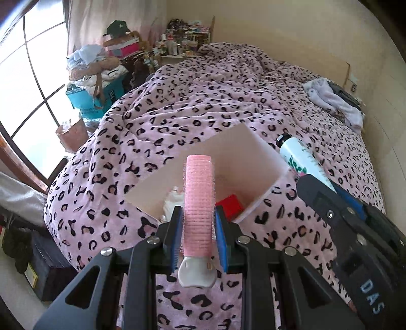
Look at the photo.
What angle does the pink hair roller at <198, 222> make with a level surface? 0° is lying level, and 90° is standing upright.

16 degrees

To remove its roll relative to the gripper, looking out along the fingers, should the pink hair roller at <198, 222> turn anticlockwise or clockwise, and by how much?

turn it anticlockwise by 2 degrees

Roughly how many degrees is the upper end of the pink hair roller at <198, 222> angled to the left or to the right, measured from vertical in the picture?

to the right by 2 degrees

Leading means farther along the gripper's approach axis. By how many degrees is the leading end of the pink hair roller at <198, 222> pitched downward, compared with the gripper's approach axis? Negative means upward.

-57

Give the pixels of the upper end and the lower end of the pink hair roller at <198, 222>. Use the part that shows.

<200, 155> and <196, 287>

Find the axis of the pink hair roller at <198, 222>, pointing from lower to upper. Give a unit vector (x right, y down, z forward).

(0.02, -0.94, 0.34)

